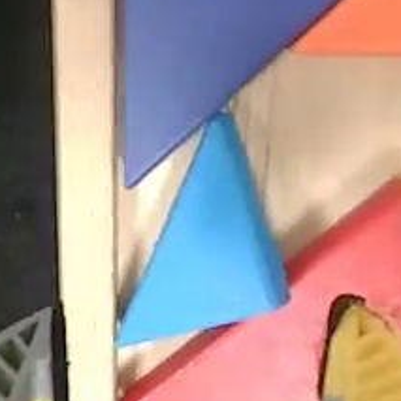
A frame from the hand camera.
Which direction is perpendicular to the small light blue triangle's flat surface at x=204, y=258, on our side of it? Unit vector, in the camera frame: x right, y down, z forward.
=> x=-0.10, y=0.24, z=-0.96
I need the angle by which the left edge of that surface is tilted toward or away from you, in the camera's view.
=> away from me by 6°
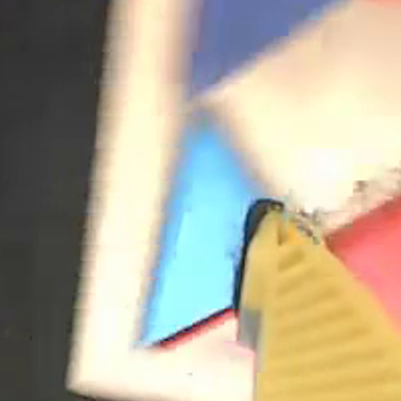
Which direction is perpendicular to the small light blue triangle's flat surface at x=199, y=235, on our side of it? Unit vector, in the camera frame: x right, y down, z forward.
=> x=0.04, y=0.43, z=-0.90
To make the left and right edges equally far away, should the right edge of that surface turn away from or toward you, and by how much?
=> turn it toward me by 3°
